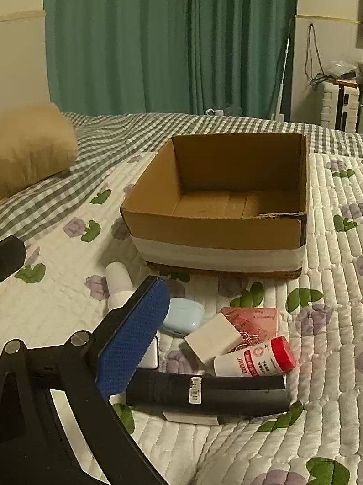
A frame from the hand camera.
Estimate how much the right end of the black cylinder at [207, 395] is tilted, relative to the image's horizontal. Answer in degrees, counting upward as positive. -4
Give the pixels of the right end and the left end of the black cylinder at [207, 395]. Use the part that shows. [289, 396] and [126, 383]
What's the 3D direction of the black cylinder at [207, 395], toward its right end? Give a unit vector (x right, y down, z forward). (0.98, 0.07, -0.20)
